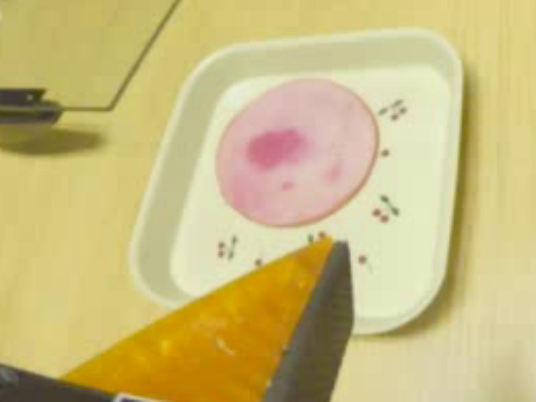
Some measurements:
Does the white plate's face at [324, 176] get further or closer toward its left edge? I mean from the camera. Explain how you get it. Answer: Normal (right, down, forward): x=-0.49, y=-0.35, z=-0.80
Result: further
